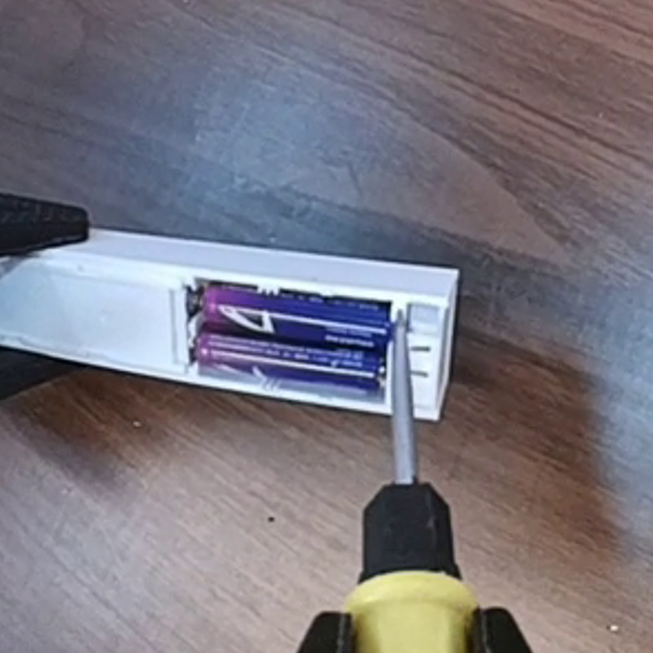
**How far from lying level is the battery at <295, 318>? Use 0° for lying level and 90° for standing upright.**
10 degrees

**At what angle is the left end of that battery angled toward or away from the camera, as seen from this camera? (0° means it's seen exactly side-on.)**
15 degrees away

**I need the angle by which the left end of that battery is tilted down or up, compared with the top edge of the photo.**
6 degrees up

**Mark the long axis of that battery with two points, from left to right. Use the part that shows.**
<199, 308> and <391, 328>

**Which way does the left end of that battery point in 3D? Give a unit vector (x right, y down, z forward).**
x=-0.97, y=-0.09, z=0.22

